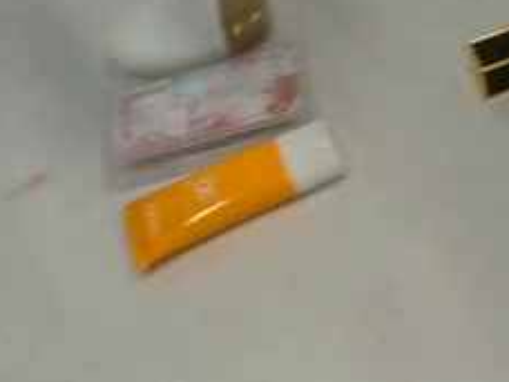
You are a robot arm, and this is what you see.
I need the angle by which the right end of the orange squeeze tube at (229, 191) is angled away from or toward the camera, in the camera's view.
Toward by 7 degrees
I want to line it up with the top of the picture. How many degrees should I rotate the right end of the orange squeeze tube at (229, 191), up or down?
Turn it down by 26 degrees
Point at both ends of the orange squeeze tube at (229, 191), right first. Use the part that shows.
(332, 142) and (124, 243)
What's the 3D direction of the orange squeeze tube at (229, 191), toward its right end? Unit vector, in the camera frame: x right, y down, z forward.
x=0.89, y=-0.45, z=-0.10
